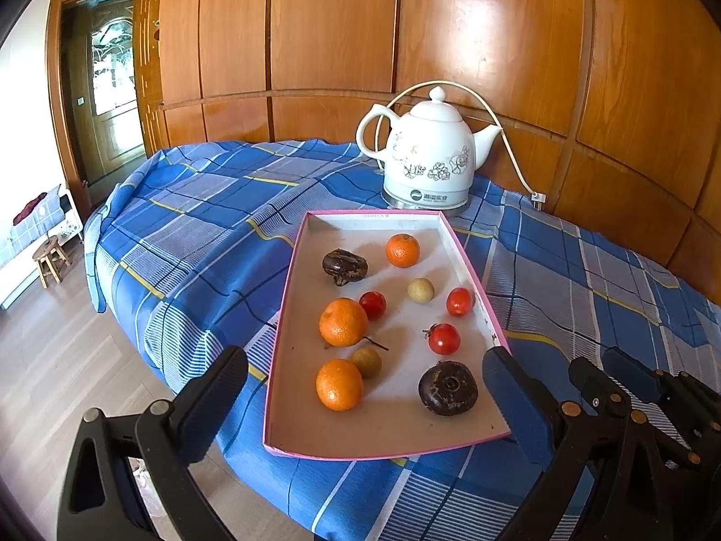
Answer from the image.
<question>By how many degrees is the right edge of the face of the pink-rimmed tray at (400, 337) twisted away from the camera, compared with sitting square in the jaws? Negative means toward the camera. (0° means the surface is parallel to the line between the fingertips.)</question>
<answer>1</answer>
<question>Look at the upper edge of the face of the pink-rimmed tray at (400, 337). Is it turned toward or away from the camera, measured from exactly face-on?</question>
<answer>away</answer>
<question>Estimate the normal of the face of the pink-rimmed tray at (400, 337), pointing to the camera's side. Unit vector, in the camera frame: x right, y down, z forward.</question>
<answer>[0.02, -0.76, -0.65]</answer>
